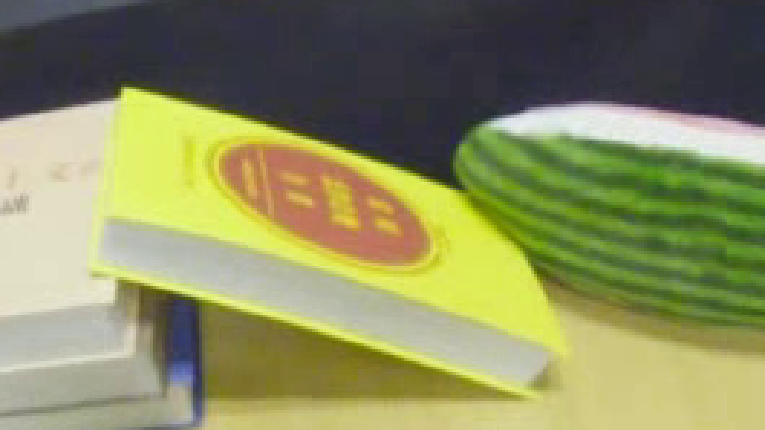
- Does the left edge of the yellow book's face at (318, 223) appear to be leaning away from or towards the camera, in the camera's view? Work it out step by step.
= Normal (right, down, forward): [0.46, -0.78, -0.42]
Result: Towards.
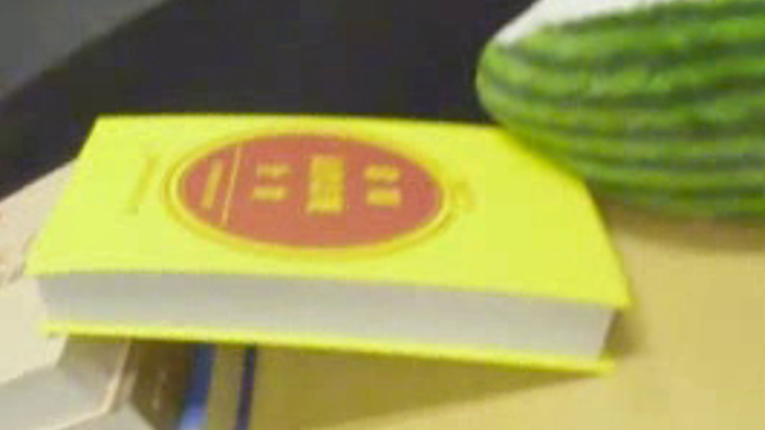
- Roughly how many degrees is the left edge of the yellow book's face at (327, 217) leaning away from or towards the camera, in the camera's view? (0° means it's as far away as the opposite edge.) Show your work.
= Normal (right, down, forward): [0.06, -0.85, -0.52]
Result: 3° towards.
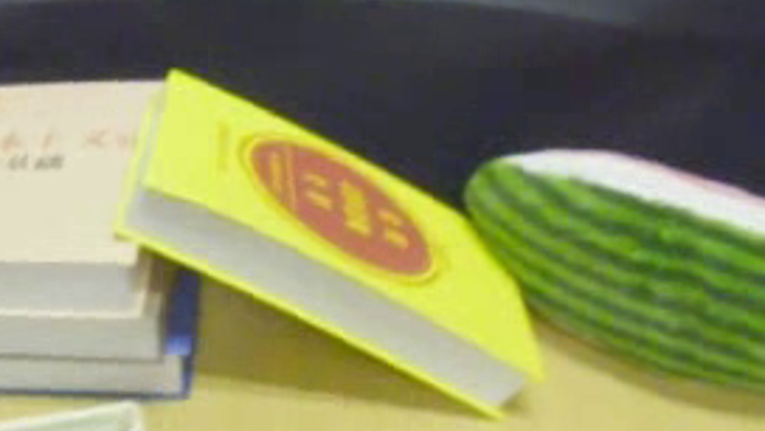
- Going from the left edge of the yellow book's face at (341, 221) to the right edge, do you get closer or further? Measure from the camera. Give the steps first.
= Normal (right, down, forward): [0.59, -0.71, -0.38]
Result: Further.
